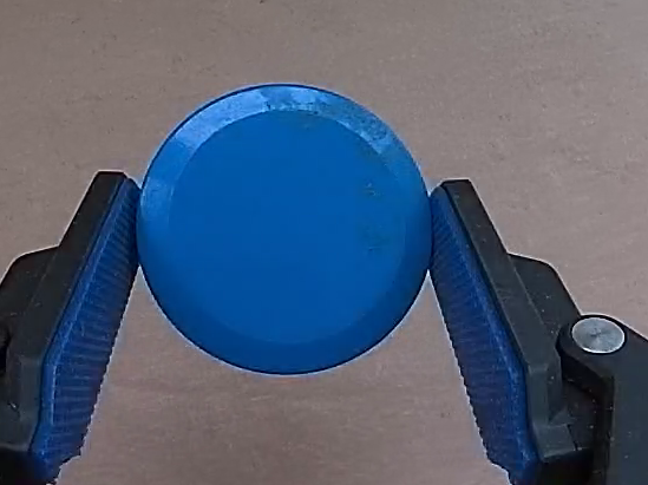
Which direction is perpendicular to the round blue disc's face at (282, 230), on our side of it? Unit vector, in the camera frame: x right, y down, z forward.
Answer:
x=0.15, y=0.01, z=-0.99
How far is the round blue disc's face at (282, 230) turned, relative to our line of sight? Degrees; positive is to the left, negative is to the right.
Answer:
-5
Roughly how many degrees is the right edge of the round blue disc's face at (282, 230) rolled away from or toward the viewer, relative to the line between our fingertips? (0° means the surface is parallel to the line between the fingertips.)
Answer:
away from the viewer by 4°
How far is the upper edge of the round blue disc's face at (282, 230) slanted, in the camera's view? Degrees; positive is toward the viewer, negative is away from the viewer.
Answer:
0
